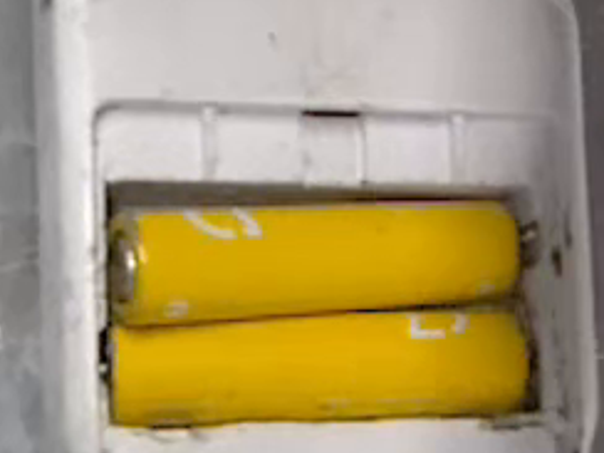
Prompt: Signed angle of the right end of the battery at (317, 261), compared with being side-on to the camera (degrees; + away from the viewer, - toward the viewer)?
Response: 16

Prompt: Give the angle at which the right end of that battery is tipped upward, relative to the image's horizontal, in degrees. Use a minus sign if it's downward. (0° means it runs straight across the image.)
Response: 3

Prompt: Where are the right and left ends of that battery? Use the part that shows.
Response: (519, 250) and (110, 272)

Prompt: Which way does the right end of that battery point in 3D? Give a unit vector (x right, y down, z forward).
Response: (0.96, -0.04, 0.26)

